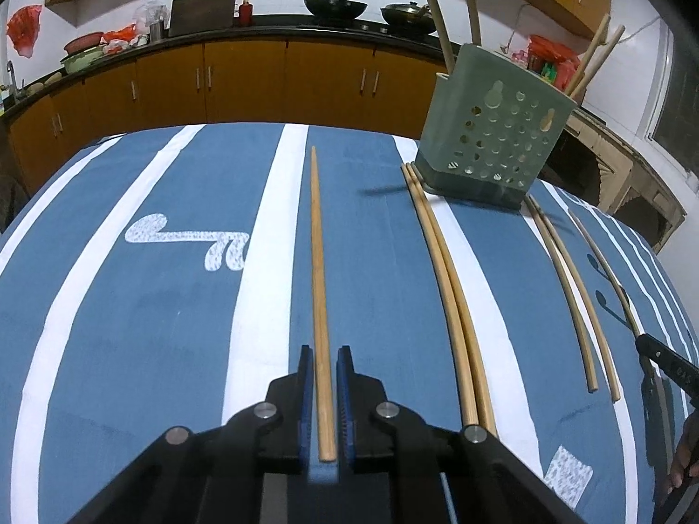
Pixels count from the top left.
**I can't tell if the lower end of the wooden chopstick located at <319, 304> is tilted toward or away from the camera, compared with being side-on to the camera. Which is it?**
Toward the camera

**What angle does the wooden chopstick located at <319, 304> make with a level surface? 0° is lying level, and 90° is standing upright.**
2°

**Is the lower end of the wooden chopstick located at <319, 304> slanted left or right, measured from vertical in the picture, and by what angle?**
2° right

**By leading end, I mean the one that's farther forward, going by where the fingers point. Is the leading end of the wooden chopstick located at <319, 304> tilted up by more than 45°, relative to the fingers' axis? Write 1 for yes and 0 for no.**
0

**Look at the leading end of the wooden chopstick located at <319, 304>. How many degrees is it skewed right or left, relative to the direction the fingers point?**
3° left

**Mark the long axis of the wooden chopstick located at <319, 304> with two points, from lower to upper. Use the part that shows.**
<327, 461> and <313, 146>

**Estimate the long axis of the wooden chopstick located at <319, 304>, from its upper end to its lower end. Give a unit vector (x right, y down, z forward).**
x=0.10, y=0.71, z=-0.69

